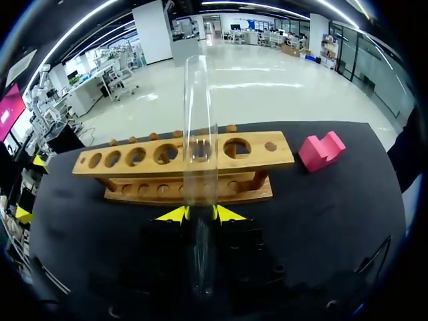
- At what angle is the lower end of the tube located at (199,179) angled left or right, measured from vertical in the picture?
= right by 1 deg
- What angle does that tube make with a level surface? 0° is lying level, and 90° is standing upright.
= 31 deg
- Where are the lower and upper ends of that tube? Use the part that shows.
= (204,300) and (198,55)
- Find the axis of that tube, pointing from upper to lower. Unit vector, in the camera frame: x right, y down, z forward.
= [0.03, 0.99, -0.10]
